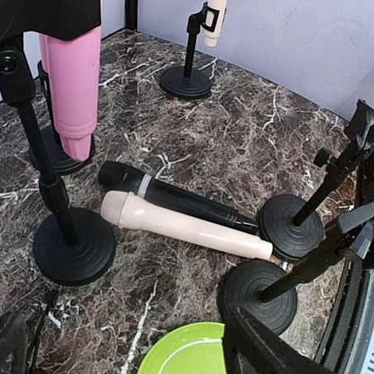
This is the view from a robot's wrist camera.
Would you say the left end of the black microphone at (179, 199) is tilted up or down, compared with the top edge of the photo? up
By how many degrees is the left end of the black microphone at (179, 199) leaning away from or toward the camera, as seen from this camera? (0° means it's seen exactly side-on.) toward by 1 degree
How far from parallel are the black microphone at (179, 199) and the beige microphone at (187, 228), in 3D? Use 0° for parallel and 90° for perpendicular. 7 degrees
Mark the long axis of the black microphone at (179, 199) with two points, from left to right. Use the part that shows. (100, 168) and (257, 230)
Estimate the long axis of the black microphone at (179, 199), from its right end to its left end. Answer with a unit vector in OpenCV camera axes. (-0.93, -0.36, -0.02)
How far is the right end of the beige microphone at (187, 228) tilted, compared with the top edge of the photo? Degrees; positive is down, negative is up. 17
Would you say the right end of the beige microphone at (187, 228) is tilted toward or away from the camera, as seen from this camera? away
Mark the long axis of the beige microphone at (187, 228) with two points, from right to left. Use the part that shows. (272, 252) and (103, 202)
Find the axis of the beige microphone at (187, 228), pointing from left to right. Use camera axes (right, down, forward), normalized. (0.95, 0.29, 0.13)
